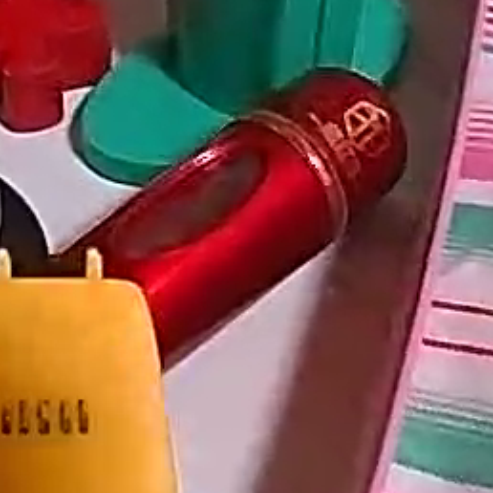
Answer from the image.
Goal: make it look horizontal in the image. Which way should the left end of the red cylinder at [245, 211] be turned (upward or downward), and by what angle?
Turn it 37 deg upward
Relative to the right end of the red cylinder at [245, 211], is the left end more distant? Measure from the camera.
Nope
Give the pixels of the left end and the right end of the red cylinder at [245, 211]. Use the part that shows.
[99, 320] and [390, 101]
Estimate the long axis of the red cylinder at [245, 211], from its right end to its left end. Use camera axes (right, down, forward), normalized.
x=-0.72, y=0.55, z=-0.43
